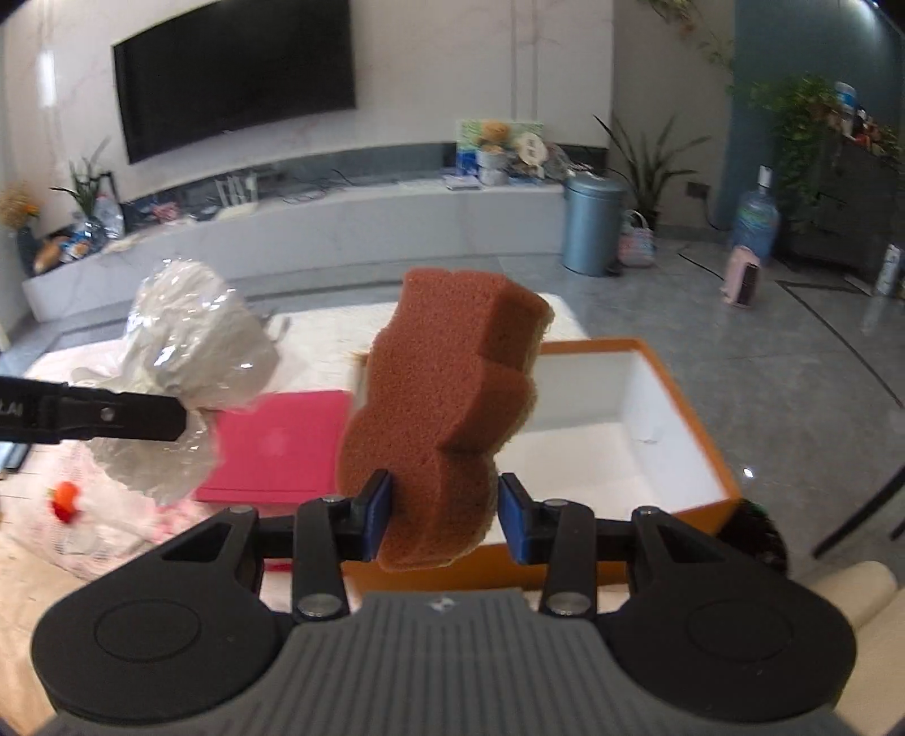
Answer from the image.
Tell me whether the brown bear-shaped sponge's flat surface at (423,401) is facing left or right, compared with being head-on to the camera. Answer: left
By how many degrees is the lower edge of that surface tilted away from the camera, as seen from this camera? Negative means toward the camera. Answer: -8
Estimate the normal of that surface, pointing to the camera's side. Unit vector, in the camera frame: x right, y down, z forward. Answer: [-0.56, -0.17, -0.81]
